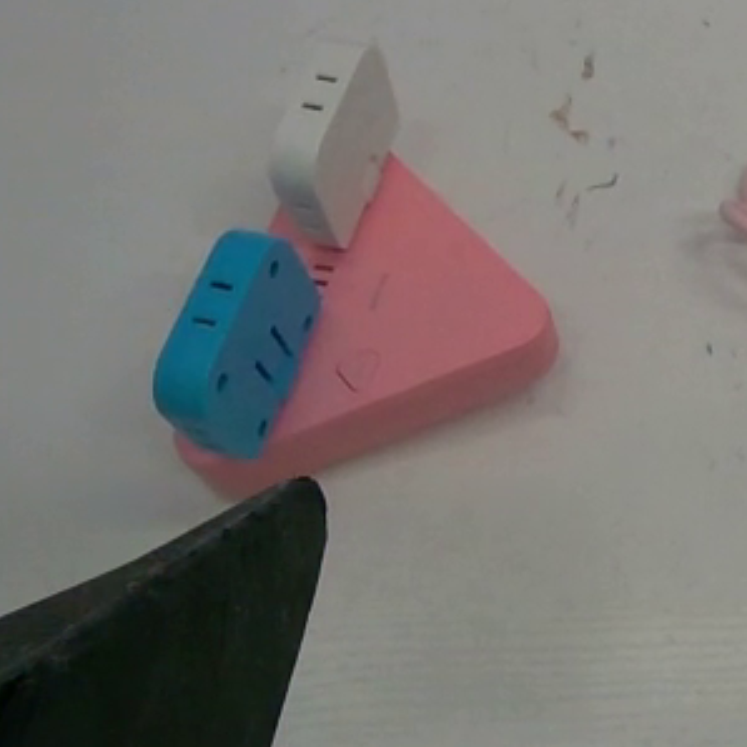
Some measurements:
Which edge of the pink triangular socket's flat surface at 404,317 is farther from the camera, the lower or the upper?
upper

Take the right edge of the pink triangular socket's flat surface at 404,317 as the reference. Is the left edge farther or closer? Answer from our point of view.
farther

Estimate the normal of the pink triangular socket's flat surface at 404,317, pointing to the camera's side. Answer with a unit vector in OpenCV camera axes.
(-0.24, -0.43, -0.87)

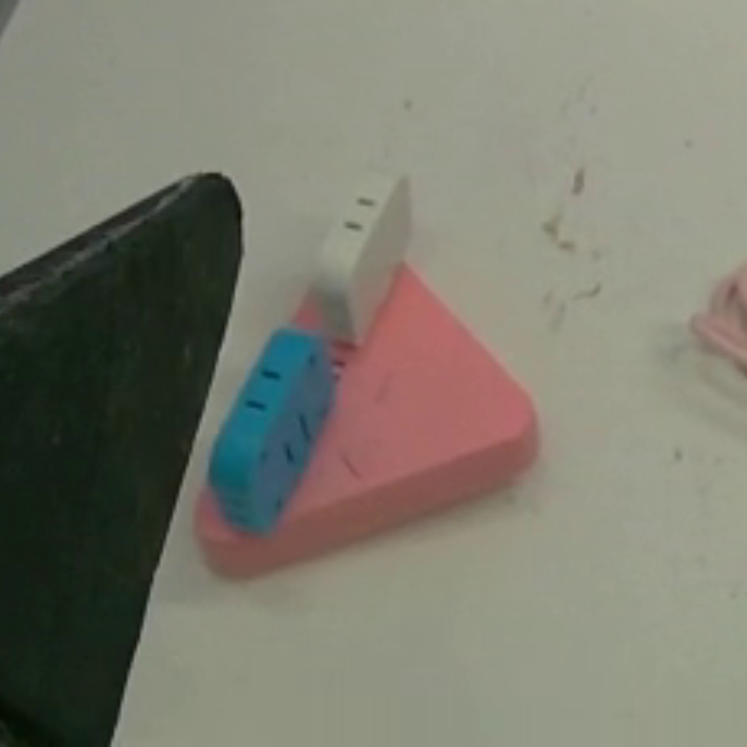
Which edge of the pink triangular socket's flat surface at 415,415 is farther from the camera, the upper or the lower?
upper

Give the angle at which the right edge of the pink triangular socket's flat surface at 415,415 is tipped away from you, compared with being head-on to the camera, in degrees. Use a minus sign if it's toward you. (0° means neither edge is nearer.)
-7

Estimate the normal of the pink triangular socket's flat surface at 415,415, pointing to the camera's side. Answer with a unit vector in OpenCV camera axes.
(-0.12, -0.53, -0.84)

